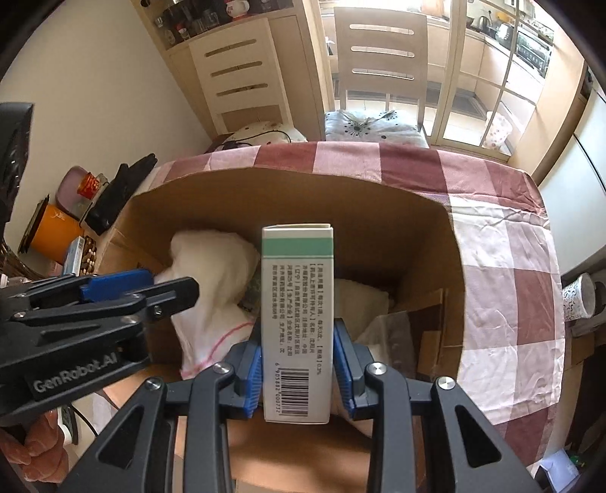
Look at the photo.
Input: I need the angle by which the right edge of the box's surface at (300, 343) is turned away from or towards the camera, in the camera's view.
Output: 1° towards the camera
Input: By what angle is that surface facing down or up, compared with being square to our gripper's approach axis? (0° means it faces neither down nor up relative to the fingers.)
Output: 18° up
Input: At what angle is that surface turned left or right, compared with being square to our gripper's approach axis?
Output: 1° left
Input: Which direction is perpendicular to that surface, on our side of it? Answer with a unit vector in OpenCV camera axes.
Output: (-0.01, -0.11, -0.99)
